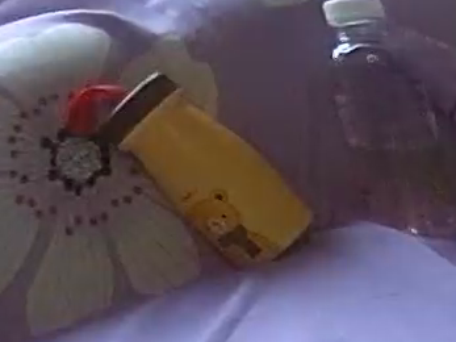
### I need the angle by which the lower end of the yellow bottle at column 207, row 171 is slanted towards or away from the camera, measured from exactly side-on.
towards the camera by 4 deg

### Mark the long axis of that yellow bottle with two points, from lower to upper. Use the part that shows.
column 283, row 252 and column 126, row 94

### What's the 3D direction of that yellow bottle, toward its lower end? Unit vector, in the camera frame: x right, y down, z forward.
(0.67, 0.74, -0.06)

